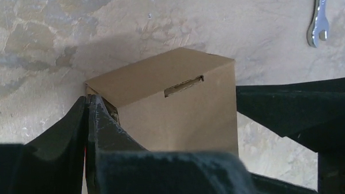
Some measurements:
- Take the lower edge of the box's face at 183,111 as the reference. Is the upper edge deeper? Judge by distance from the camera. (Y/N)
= N
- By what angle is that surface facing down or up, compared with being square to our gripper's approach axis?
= up by 38°
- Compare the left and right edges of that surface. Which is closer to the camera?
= the left edge
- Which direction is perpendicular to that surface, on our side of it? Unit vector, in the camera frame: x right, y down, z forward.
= (0.63, 0.30, -0.72)
